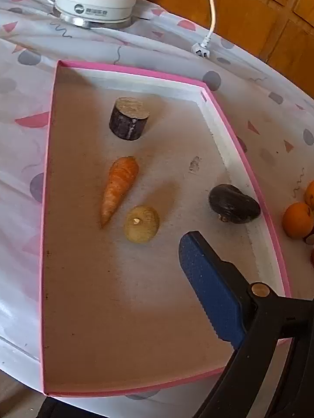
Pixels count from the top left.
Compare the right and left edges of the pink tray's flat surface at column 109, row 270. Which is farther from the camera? the right edge
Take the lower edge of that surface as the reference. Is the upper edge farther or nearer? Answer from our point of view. farther
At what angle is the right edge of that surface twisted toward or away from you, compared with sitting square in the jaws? away from me by 7°
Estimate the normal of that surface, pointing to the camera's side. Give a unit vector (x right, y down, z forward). (0.37, -0.47, -0.80)
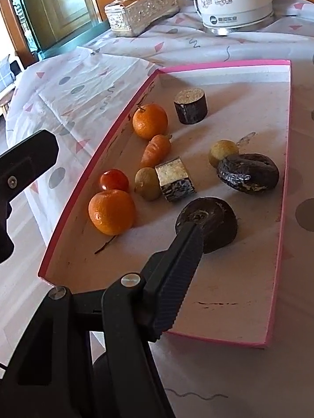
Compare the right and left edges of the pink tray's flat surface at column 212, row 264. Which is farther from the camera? the left edge
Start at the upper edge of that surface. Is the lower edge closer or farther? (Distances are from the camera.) closer
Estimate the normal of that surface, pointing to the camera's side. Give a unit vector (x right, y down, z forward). (-0.39, -0.53, -0.76)
